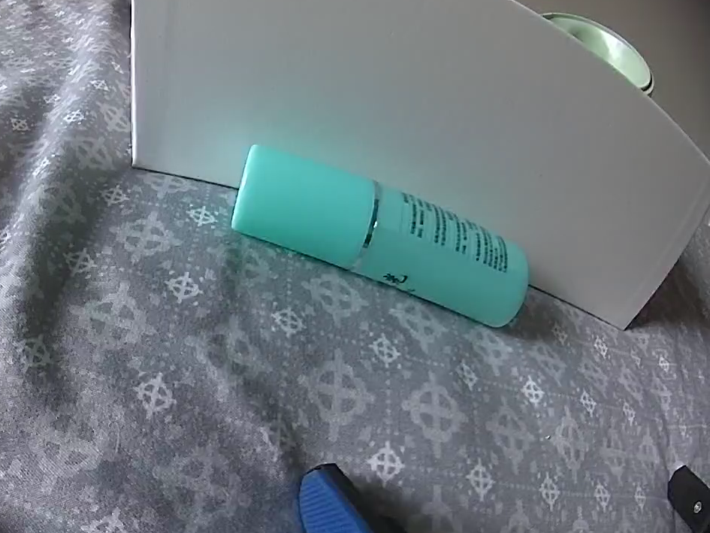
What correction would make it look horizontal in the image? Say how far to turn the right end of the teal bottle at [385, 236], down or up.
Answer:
turn it 23° up
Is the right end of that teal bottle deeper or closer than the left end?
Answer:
deeper
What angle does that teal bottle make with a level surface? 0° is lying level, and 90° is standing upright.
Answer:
1°
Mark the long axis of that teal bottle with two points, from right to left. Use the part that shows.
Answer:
[522, 302] and [240, 184]
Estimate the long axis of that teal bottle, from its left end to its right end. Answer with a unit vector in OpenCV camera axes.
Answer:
x=0.92, y=0.33, z=0.21
